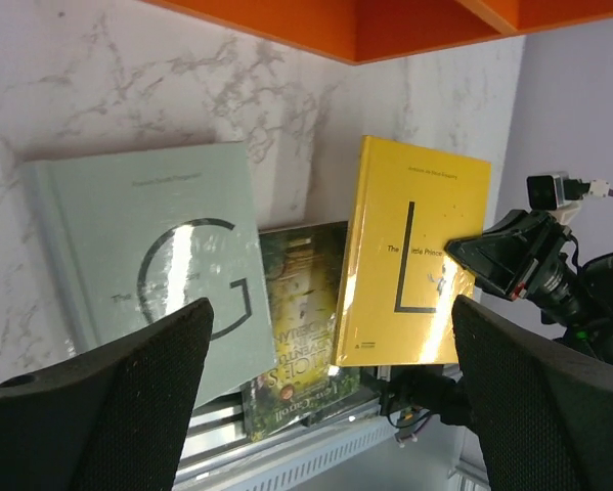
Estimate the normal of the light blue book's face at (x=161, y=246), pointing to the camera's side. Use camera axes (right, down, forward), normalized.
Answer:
x=0.62, y=0.14, z=-0.78
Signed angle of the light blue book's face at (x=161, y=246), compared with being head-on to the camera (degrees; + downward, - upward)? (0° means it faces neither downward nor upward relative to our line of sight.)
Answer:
9
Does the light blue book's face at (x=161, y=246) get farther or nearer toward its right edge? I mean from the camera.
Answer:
farther
